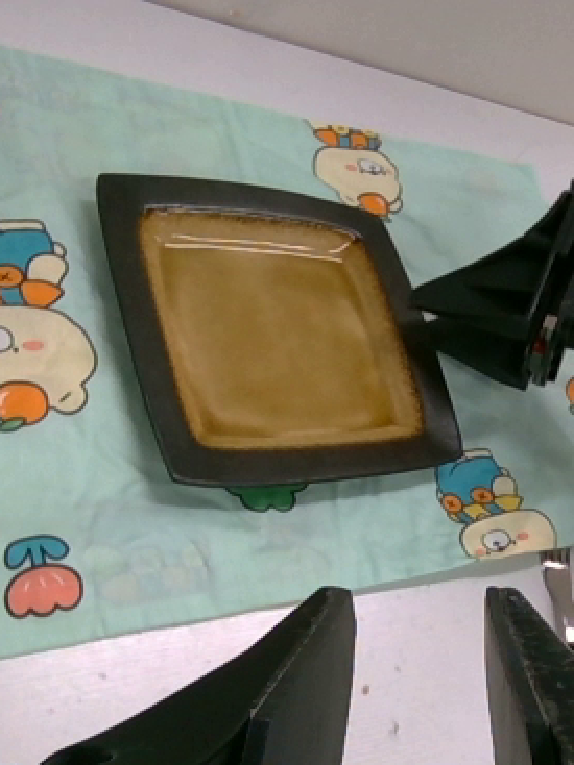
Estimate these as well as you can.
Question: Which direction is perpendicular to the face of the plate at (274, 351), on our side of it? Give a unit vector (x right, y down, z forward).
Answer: x=0.39, y=-0.49, z=-0.78

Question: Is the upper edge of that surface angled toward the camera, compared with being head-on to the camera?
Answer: no

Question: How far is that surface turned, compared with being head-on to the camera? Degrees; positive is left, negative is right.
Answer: -26

